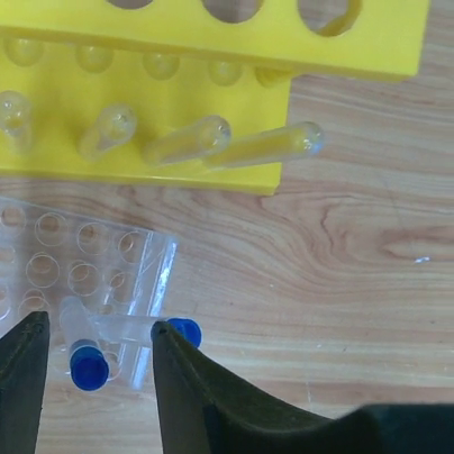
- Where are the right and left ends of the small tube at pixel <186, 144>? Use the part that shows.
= <230, 129> and <144, 158>
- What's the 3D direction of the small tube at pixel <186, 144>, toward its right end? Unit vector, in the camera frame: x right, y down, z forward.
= (0.47, 0.05, -0.88)
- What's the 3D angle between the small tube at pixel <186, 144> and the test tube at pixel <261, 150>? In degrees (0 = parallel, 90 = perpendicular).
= 1 deg
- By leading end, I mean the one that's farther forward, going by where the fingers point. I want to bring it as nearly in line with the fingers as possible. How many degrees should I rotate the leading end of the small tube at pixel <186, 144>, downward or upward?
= turn it up by 41 deg
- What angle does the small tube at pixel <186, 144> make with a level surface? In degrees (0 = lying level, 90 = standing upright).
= 86 deg
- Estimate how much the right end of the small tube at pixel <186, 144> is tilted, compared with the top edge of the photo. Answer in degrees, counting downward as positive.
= -19
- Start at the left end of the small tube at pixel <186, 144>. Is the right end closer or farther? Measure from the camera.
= closer
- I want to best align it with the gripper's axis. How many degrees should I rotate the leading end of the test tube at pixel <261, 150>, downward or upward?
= turn it up by 42 deg
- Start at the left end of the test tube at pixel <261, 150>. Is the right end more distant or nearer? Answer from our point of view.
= nearer
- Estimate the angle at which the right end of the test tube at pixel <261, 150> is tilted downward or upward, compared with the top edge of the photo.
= up by 12 deg
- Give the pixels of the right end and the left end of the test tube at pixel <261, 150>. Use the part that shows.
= <323, 136> and <204, 162>
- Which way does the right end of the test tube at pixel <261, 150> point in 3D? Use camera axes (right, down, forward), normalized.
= (0.49, 0.05, -0.87)
